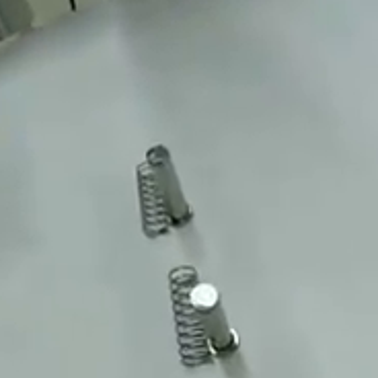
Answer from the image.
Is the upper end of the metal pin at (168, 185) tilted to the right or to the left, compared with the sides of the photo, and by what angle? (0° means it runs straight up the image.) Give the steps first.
Ends: upper (153, 146); lower (182, 224)
Result: 20 degrees left.

